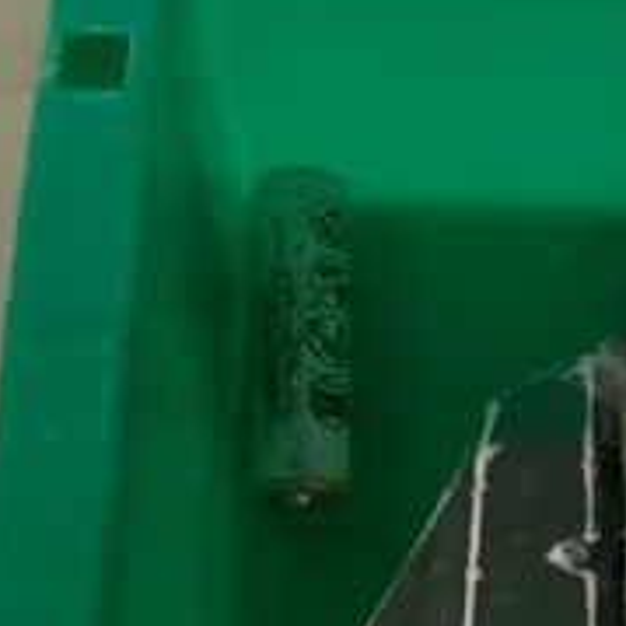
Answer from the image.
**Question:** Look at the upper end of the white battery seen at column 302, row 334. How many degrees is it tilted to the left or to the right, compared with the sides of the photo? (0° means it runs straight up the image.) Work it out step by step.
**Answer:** Ends: upper column 303, row 169; lower column 301, row 502
Result: 0 degrees

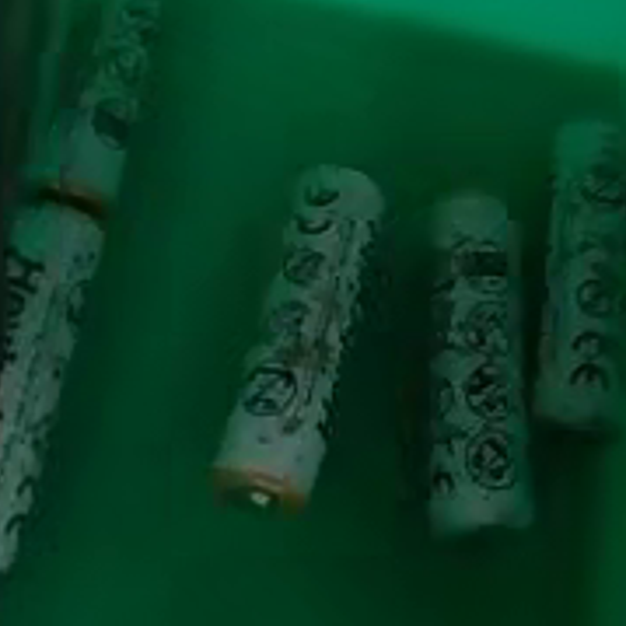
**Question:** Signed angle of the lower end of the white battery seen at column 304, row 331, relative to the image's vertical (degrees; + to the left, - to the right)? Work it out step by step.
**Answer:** Ends: lower column 256, row 505; upper column 348, row 169
Result: 15

